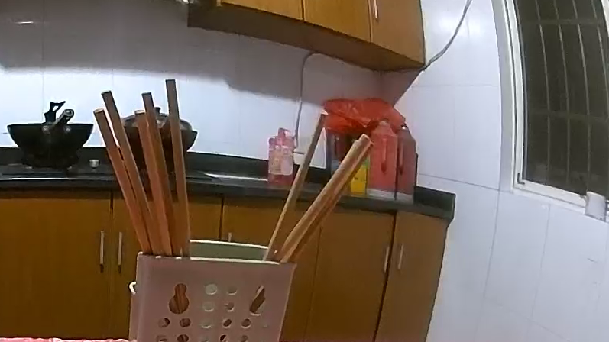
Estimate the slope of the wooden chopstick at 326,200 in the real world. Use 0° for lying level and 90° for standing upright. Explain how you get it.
Ends: upper 368,137; lower 281,262
Axis, lower to upper (right, down, forward): [0.58, -0.81, 0.04]
Up: [0.13, -0.99, 0.01]
Result: 62 deg
